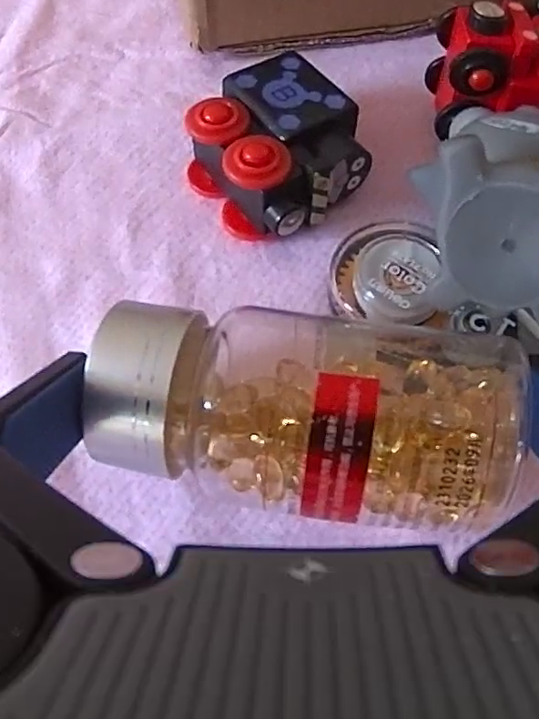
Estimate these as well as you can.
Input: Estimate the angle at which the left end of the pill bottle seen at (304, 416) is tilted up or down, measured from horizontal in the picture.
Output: 10 degrees up
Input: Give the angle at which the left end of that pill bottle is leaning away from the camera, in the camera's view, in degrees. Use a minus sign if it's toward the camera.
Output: 6
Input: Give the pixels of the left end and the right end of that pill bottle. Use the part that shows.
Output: (84, 368) and (526, 449)
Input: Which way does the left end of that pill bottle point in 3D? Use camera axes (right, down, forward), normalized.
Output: x=-0.97, y=-0.18, z=0.16
